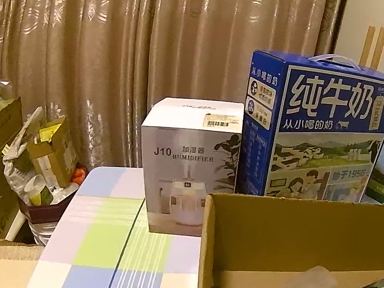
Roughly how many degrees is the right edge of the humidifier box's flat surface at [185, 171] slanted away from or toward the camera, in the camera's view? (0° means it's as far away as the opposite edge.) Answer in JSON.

{"direction": "toward", "degrees": 11}

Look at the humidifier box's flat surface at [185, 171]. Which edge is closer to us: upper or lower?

upper

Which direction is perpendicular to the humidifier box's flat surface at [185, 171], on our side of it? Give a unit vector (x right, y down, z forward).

[-0.16, 0.40, -0.90]

